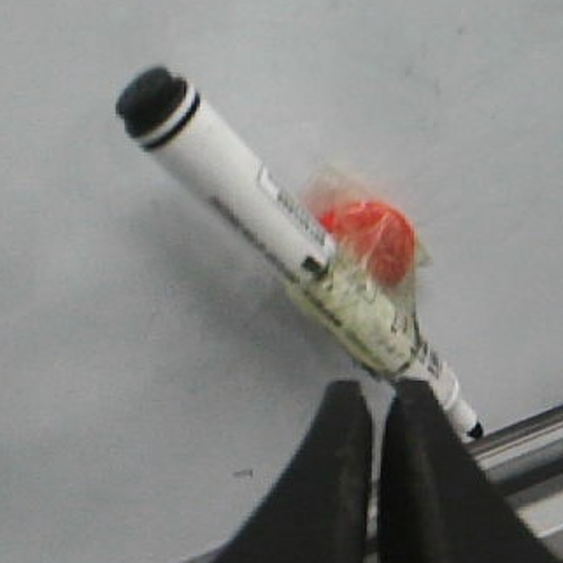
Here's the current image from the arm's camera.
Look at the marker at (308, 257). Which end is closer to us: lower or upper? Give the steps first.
Ends: upper (132, 81); lower (483, 433)
Axis, lower to upper (right, down, forward): [-0.60, -0.56, -0.57]
Result: upper
